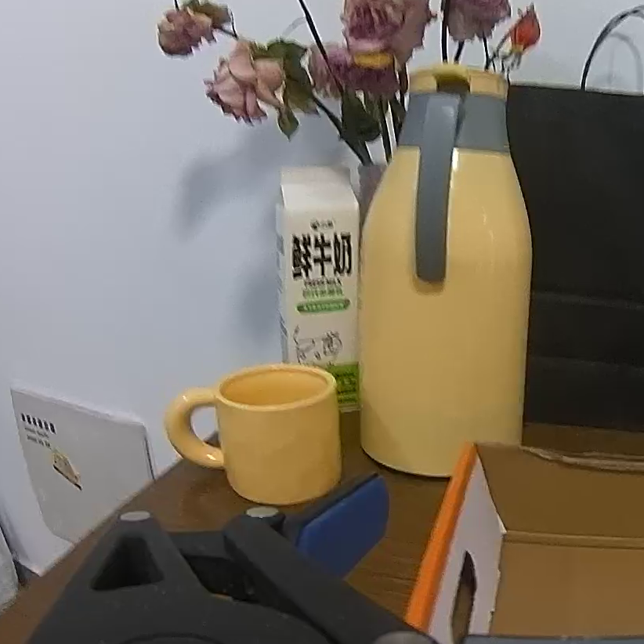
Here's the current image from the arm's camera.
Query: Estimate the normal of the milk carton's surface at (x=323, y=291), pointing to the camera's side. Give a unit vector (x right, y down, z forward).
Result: [0.09, 0.20, -0.98]
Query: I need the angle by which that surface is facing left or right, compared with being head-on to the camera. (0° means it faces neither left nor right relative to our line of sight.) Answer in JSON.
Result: {"direction": "right", "degrees": 5}
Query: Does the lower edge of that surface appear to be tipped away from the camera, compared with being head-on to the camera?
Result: Yes
